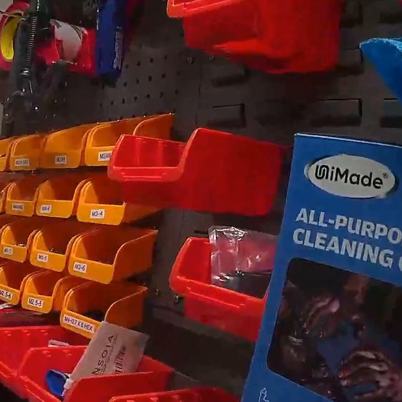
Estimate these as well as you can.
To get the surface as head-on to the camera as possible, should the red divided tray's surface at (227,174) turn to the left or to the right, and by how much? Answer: turn it 52 degrees left
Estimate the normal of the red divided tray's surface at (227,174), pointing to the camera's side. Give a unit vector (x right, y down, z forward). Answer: x=0.75, y=0.23, z=-0.62
